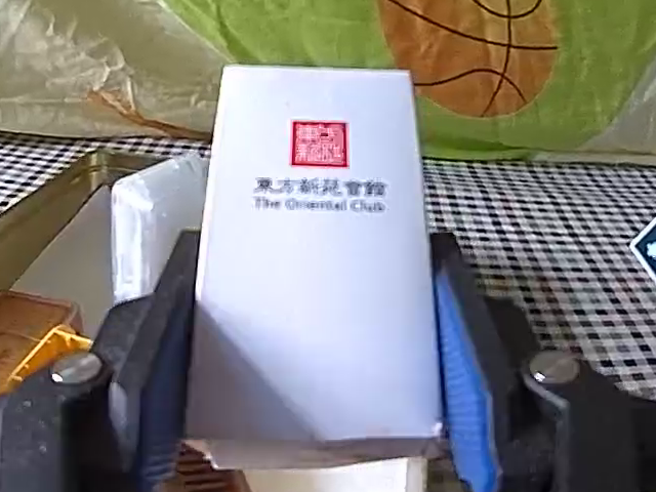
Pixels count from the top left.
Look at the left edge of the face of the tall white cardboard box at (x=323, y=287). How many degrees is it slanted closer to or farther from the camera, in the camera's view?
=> closer to the camera by 3 degrees
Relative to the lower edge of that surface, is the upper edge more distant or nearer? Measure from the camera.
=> more distant
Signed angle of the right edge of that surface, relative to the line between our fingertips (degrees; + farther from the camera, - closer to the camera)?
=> 1
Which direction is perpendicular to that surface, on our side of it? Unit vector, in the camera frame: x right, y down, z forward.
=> [0.06, -0.39, -0.92]
